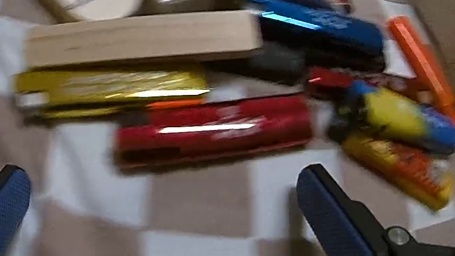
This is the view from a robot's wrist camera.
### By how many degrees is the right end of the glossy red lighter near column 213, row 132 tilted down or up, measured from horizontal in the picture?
10° up.

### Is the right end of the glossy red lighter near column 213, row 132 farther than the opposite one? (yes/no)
Yes.

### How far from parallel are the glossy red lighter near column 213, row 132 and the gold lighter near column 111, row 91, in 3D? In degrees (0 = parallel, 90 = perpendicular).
4°.

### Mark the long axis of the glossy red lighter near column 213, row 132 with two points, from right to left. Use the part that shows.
column 309, row 113 and column 116, row 147

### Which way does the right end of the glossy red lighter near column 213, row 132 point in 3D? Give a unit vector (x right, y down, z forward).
[0.94, -0.16, 0.30]

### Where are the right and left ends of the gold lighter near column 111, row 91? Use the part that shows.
column 208, row 84 and column 14, row 98

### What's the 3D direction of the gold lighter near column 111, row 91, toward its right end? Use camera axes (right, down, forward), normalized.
[0.96, -0.10, 0.26]

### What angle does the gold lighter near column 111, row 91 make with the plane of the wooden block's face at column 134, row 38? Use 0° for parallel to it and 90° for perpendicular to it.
3°.

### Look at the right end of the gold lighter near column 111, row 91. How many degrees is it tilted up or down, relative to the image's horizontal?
4° up.

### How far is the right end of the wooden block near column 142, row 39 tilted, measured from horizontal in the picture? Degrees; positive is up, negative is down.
4

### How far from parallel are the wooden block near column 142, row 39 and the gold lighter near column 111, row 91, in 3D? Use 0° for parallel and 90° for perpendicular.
3°.

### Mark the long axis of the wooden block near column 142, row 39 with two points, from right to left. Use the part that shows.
column 261, row 32 and column 24, row 50

